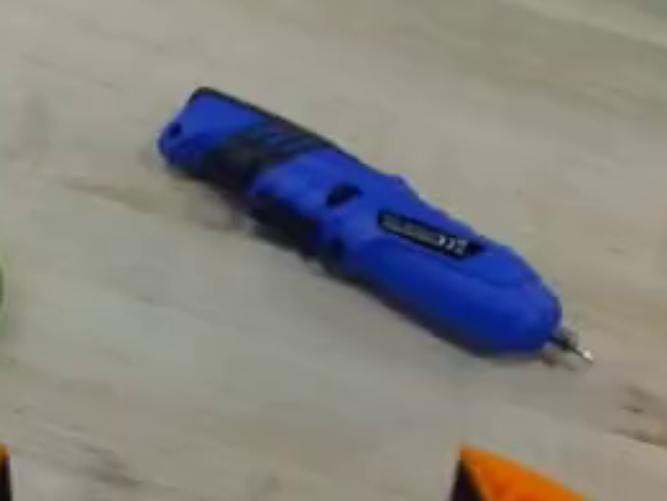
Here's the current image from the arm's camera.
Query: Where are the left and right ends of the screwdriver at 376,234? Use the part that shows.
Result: 174,107 and 582,364
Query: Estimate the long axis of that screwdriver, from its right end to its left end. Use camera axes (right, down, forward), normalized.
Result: x=-0.84, y=-0.54, z=0.08
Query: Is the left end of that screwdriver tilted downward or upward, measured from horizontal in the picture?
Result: Upward.
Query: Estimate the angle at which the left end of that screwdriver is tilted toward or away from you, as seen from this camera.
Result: 3 degrees away from me.
